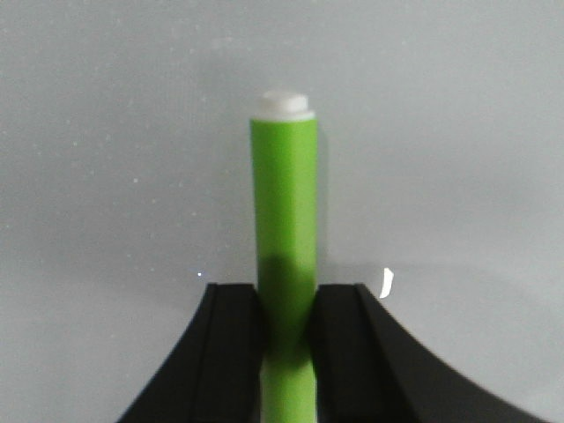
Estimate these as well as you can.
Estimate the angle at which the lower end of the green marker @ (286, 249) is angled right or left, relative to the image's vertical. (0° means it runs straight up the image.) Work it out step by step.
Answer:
Ends: lower (289, 422); upper (283, 91)
Result: 1° right
